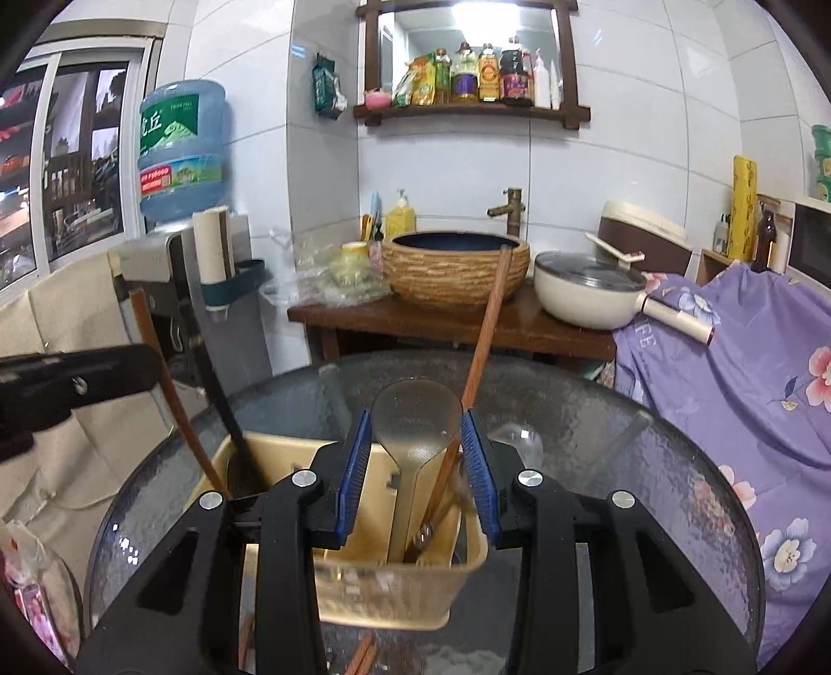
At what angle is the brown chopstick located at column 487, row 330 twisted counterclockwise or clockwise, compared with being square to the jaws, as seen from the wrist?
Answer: 16 degrees CW
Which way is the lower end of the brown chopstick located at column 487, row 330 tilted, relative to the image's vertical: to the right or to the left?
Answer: left
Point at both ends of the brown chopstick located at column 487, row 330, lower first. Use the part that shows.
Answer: column 464, row 410 and column 507, row 249
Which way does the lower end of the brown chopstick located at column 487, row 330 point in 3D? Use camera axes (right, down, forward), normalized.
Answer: x=-0.27, y=0.96, z=0.01
